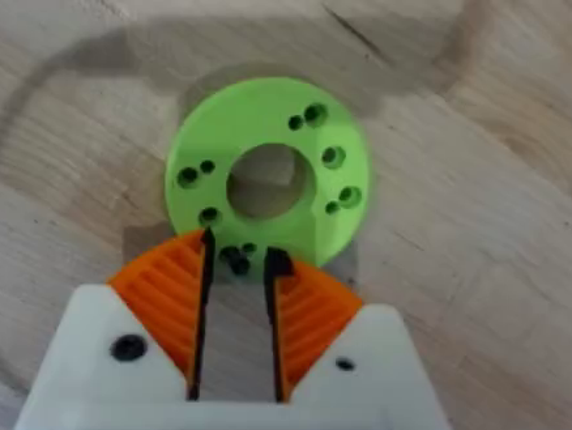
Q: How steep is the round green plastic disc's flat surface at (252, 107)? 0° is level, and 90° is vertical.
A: 2 degrees
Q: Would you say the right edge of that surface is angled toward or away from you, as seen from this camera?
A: away
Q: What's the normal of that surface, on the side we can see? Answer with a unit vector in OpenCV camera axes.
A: [0.20, 0.29, -0.93]
